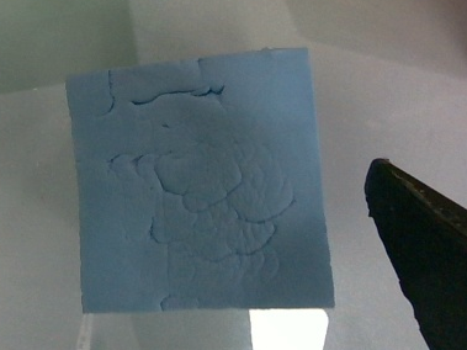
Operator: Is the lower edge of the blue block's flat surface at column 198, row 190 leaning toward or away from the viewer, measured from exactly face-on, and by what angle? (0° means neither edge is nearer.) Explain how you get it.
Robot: Normal (right, down, forward): x=0.10, y=0.07, z=-0.99
Result: Away by 6 deg.
